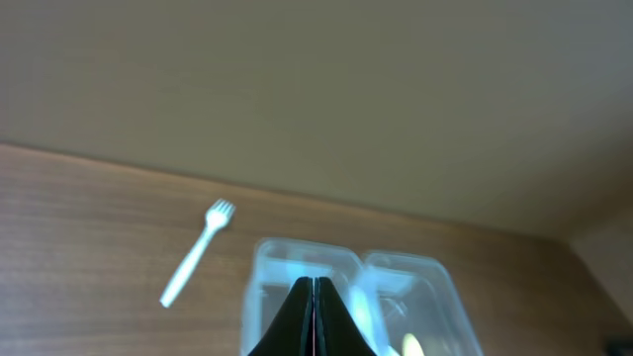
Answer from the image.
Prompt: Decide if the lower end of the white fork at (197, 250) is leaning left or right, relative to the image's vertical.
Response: left

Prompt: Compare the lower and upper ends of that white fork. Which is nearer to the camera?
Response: the lower end

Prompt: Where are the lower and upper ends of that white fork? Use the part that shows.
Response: (163, 306) and (227, 201)

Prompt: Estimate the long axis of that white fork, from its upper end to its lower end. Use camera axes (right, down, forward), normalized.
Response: x=-0.22, y=0.64, z=-0.74

